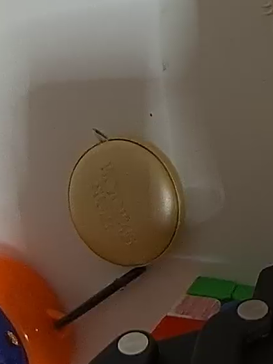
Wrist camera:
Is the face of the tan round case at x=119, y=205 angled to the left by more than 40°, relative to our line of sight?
No.

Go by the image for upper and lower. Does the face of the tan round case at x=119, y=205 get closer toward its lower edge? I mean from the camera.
No.

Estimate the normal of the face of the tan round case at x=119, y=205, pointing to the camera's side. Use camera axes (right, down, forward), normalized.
[-0.37, 0.13, -0.92]

